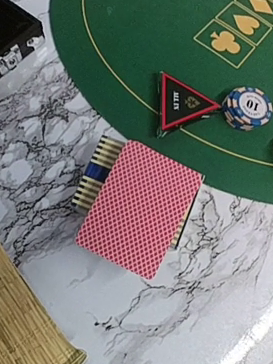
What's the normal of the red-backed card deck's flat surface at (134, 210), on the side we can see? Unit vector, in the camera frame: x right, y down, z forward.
(0.06, -0.27, -0.96)
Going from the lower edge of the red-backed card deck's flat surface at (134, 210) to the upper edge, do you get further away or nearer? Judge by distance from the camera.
further away
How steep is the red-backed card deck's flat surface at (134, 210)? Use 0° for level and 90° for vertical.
0 deg
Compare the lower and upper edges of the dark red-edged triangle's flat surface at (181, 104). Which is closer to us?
the lower edge
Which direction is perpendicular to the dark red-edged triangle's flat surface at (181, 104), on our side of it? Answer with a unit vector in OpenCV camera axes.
(0.07, -0.29, -0.96)
